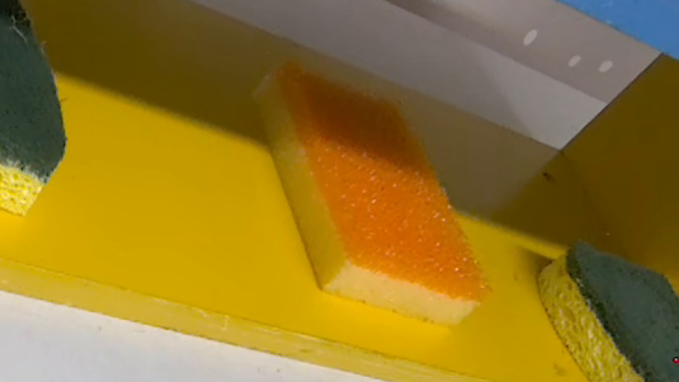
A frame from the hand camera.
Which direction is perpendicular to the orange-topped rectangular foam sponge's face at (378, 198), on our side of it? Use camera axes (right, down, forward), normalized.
x=0.56, y=-0.69, z=-0.45
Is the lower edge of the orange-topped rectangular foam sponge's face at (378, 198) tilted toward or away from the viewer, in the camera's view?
Toward the viewer
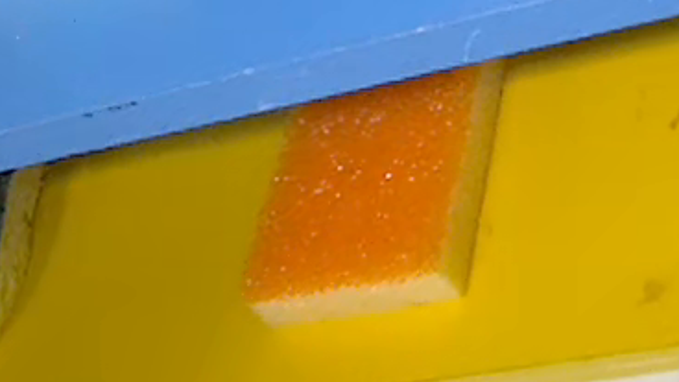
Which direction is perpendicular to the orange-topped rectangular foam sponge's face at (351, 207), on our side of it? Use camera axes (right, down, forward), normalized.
x=-0.56, y=-0.48, z=-0.68
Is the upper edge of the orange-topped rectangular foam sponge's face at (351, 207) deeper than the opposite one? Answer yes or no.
Yes
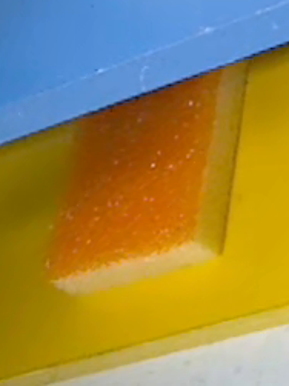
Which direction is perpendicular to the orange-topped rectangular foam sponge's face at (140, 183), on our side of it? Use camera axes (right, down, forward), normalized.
x=-0.67, y=-0.39, z=-0.63
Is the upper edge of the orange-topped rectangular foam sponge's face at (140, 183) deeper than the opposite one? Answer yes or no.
Yes
